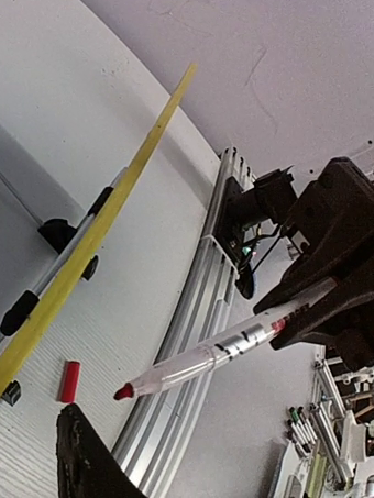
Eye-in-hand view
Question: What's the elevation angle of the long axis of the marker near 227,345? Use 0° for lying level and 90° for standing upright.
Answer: 17°

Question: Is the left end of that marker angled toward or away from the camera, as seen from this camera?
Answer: Toward

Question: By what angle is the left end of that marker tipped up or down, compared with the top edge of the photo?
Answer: 28° down

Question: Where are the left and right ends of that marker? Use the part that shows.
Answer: 114,398 and 333,280

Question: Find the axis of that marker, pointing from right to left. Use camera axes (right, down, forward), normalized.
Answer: (-0.73, 0.21, -0.66)

